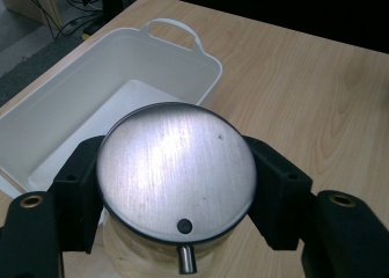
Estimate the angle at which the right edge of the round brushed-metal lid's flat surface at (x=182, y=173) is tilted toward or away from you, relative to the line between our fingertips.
0°
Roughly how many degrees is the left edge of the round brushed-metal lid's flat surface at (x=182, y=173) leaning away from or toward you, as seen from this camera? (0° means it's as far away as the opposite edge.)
toward by 9°
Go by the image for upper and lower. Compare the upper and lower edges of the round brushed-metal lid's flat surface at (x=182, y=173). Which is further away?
upper
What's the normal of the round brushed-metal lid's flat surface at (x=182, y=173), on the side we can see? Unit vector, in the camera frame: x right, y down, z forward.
(0.17, -0.57, -0.80)
